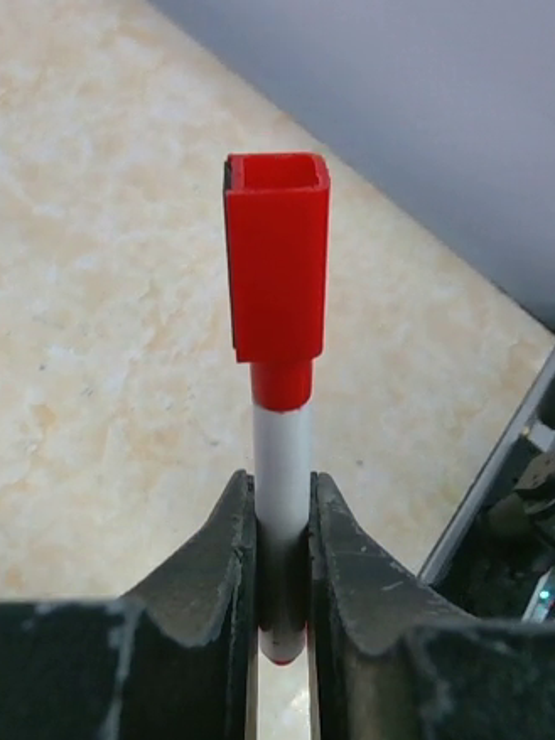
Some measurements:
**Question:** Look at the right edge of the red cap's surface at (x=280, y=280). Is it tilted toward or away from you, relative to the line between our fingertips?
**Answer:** away from me

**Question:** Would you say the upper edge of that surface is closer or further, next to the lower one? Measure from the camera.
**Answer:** closer

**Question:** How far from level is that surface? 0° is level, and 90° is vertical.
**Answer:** 65 deg

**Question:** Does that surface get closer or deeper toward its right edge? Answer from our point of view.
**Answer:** deeper

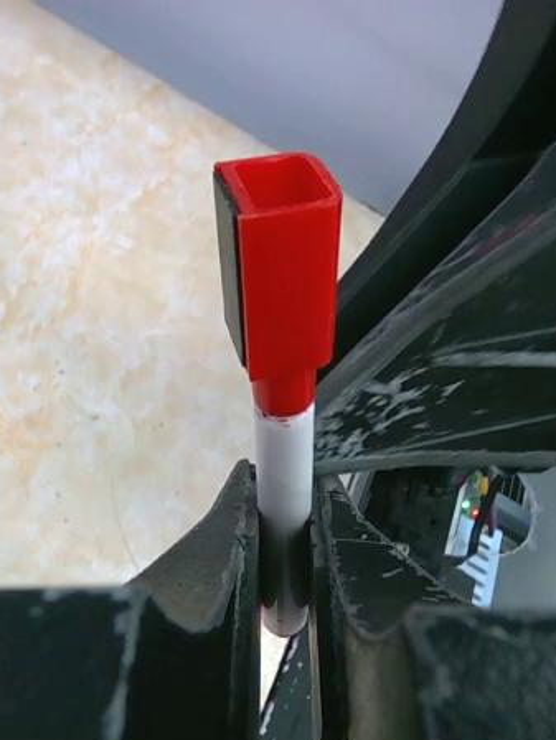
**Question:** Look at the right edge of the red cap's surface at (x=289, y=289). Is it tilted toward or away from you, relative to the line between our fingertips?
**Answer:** away from me

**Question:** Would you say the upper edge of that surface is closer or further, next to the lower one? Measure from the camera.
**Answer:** closer

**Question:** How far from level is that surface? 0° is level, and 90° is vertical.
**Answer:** 72 deg

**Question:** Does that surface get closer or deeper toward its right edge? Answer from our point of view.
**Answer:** deeper

